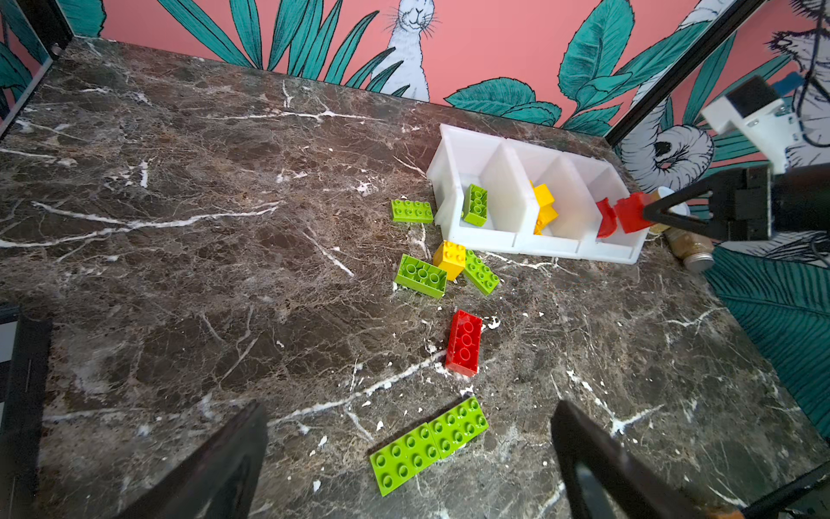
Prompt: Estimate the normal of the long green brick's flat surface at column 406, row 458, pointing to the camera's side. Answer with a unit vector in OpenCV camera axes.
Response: [0.30, -0.53, -0.79]

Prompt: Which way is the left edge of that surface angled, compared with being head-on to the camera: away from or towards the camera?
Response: Towards

